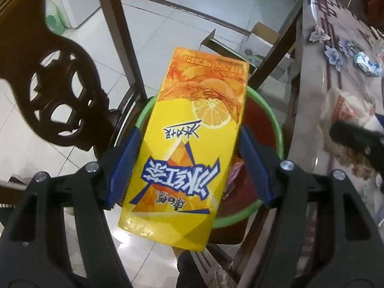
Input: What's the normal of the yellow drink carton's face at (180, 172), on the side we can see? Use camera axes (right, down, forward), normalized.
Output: [0.00, -0.19, -0.98]
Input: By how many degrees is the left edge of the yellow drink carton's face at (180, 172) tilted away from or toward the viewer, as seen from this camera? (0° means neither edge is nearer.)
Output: Away by 3 deg
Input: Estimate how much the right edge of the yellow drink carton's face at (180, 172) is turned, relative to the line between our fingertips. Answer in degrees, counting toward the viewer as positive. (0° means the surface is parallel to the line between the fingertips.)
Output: 1
